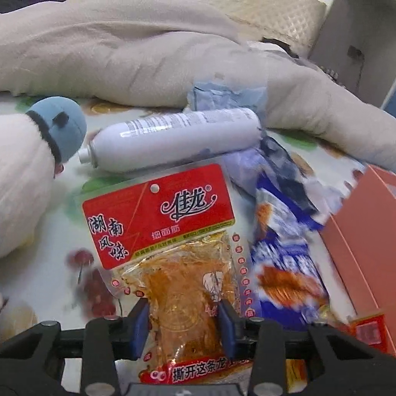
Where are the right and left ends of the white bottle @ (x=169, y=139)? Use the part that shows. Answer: (x=261, y=126) and (x=79, y=159)
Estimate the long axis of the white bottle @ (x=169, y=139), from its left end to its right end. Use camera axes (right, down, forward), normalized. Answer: x=0.89, y=-0.23, z=0.40
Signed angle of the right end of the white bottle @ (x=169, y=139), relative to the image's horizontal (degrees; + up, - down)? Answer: 10
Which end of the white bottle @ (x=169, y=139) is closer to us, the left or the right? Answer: Left
